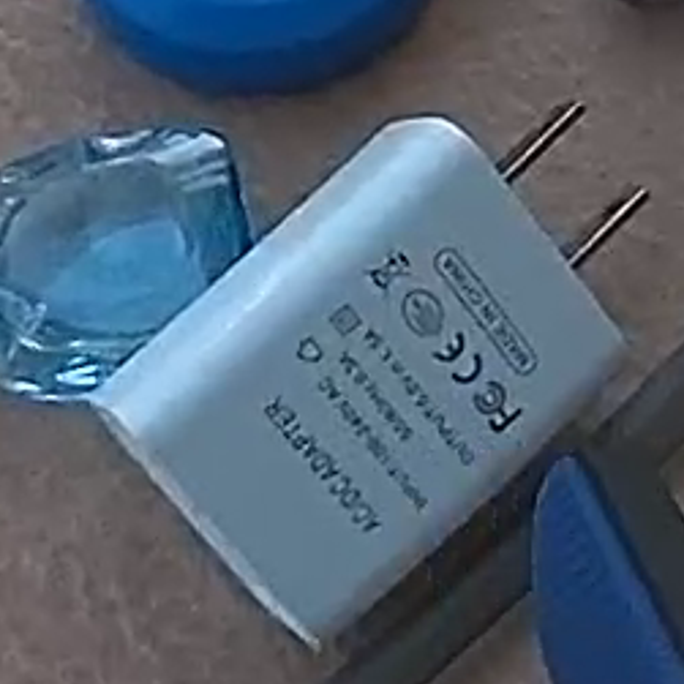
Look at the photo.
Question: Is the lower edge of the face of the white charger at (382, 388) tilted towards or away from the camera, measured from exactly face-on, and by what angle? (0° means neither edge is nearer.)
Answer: 6° away

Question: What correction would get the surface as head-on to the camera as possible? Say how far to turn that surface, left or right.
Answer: Turn it 20° left

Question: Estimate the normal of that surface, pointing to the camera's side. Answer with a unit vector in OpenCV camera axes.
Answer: (0.32, 0.08, -0.94)

